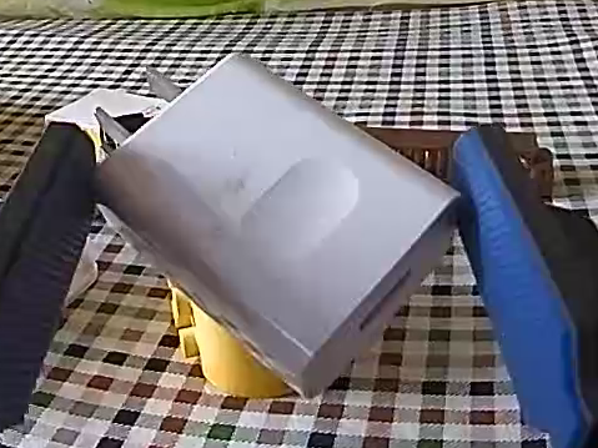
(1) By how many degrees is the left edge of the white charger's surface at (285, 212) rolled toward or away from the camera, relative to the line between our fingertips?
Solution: 7 degrees away from the camera
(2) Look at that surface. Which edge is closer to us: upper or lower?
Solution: the lower edge
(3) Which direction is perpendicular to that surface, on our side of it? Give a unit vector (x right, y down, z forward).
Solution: (-0.09, -0.41, -0.91)
